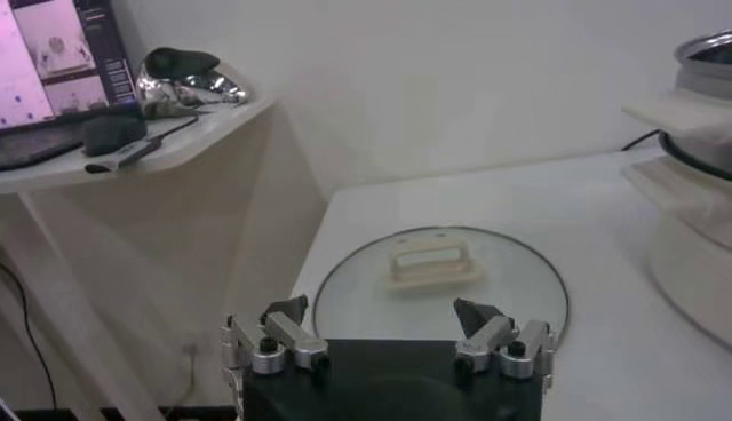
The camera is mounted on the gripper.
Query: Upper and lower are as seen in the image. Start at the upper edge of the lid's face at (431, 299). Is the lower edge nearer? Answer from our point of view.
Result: Yep.
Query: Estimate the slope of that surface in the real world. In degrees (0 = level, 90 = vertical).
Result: 1 deg.
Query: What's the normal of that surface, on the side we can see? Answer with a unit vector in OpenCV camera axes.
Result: [-0.18, -0.87, -0.47]
